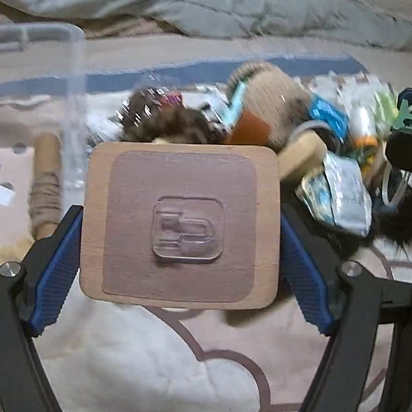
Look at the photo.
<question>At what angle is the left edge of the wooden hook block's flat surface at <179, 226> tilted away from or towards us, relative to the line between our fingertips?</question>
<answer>away from us by 3 deg</answer>
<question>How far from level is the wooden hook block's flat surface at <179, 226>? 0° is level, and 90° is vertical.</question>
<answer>29 deg</answer>
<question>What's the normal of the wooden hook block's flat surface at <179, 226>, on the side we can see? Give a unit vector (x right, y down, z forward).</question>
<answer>(0.06, -0.06, -1.00)</answer>
